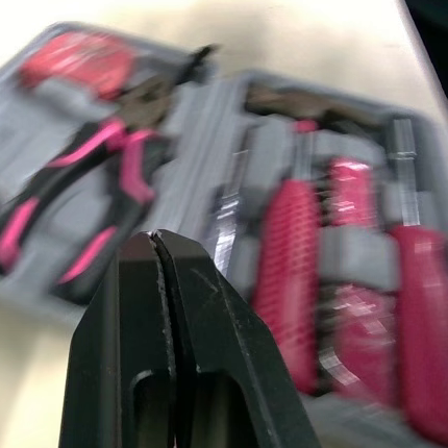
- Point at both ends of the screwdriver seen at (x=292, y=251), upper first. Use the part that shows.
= (x=301, y=120) and (x=282, y=388)
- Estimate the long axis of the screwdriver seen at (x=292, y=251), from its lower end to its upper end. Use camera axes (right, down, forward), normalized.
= (0.16, -0.74, 0.66)
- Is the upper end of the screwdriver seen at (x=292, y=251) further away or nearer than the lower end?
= Further away
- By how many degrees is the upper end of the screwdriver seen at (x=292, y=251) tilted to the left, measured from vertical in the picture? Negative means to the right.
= -4
